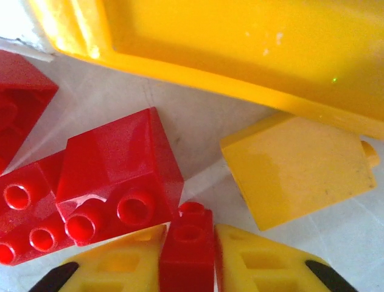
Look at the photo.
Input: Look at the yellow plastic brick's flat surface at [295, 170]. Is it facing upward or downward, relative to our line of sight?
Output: down
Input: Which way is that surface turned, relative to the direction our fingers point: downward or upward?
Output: up
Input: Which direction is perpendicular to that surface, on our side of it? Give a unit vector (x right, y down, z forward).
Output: (-0.05, 0.20, -0.98)
